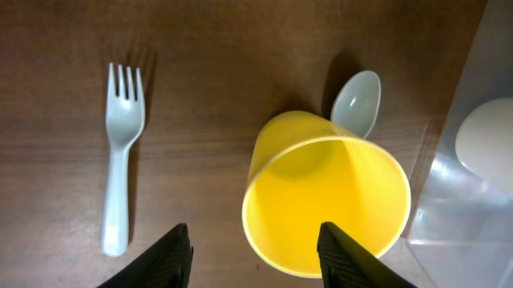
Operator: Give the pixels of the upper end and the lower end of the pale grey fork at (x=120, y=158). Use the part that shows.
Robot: (x=129, y=66) and (x=110, y=256)
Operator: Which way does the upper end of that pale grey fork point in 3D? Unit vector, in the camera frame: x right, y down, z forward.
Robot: (0.26, -0.91, -0.32)
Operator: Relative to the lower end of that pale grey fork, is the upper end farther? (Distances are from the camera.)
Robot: no
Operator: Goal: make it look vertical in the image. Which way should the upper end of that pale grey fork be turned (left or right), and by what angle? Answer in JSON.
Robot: {"turn": "left", "degrees": 6}
